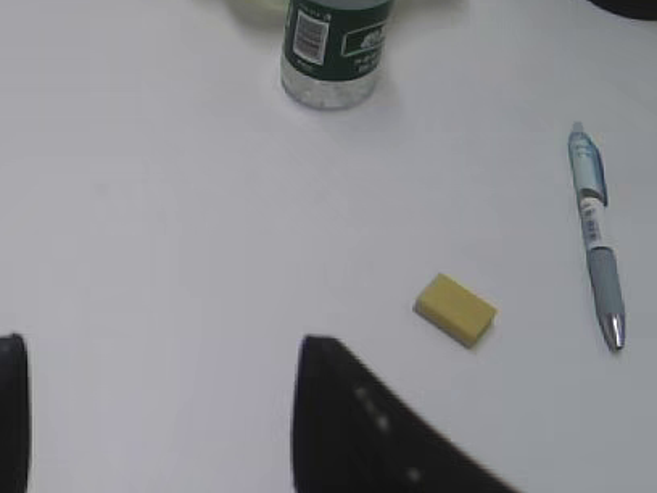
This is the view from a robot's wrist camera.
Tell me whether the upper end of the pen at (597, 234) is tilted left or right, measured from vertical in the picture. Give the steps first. Ends: upper (578, 122); lower (615, 350)
Result: left
